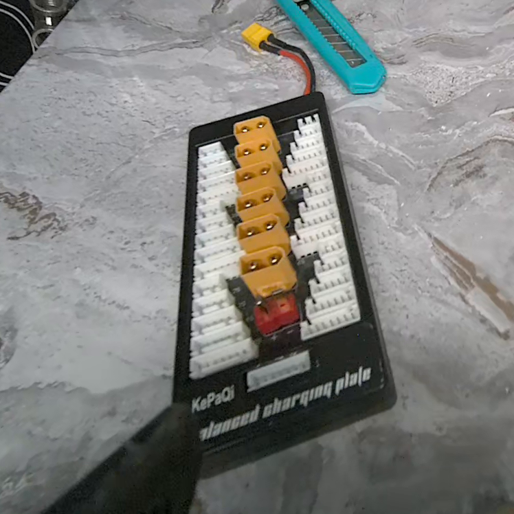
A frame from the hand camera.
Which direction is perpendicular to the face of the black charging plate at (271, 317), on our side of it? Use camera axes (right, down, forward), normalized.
[-0.36, -0.54, -0.76]
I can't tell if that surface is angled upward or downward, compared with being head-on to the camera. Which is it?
up
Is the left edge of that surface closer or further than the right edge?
further
